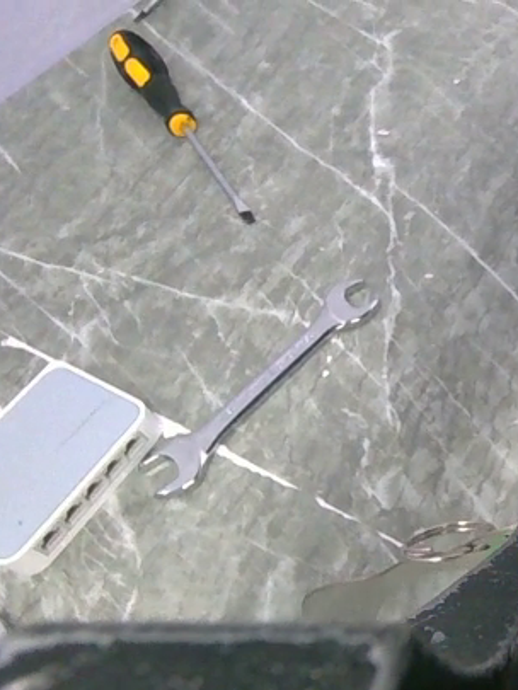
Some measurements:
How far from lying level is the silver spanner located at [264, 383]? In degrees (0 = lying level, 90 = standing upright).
1°
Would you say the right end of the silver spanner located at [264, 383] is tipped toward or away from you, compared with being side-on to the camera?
away from me
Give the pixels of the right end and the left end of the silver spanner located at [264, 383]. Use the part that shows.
[368, 286] and [150, 489]
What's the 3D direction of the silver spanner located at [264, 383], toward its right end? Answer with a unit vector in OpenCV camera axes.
x=0.70, y=-0.69, z=0.20
